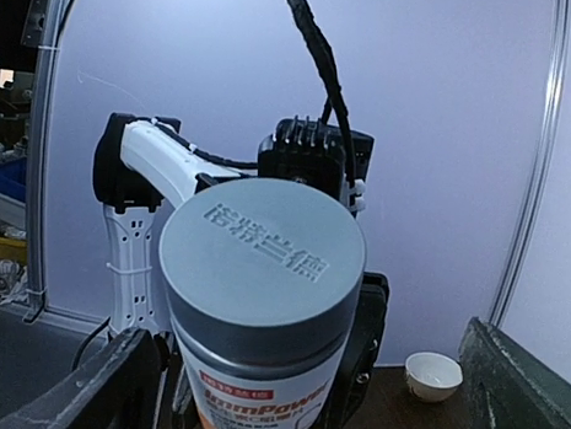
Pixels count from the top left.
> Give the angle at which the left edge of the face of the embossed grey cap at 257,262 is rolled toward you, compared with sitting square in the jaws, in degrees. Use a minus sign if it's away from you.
4
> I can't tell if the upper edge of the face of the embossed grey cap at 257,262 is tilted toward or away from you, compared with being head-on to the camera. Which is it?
away
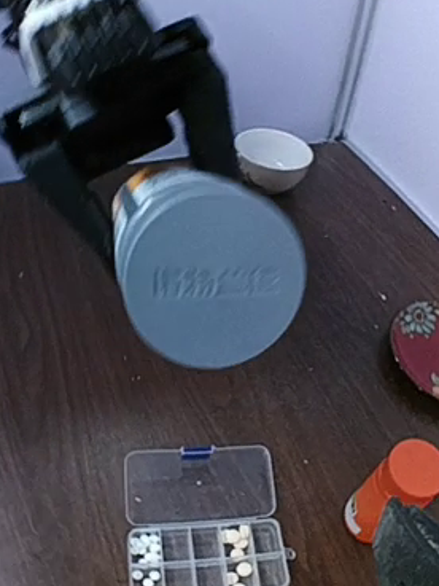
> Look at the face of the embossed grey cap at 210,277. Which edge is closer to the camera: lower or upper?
upper
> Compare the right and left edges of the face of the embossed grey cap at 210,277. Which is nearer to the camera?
left
